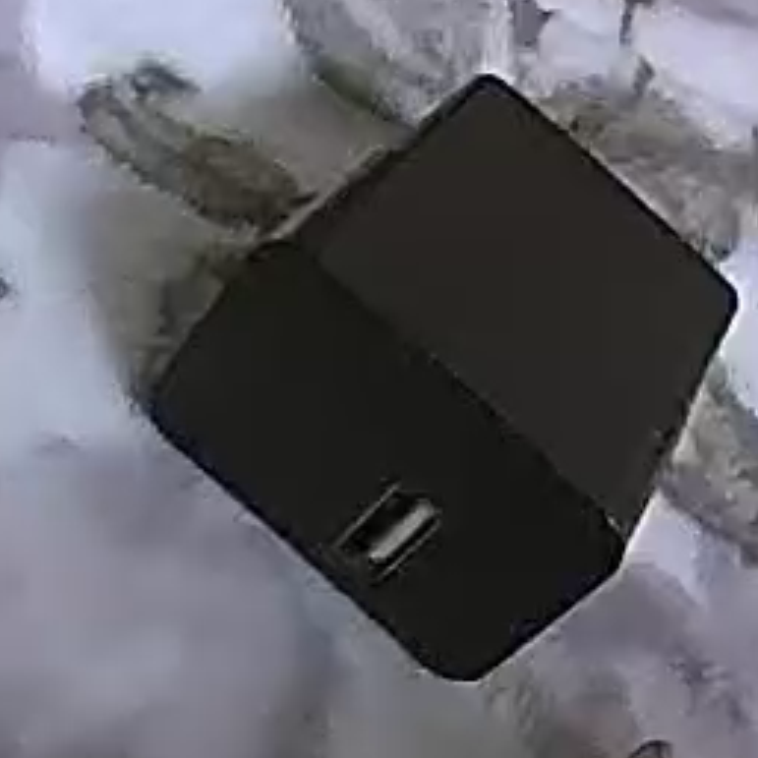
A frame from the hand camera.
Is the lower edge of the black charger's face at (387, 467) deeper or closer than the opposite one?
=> deeper
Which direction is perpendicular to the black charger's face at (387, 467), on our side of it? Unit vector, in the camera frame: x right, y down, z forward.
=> (-0.38, 0.45, -0.80)
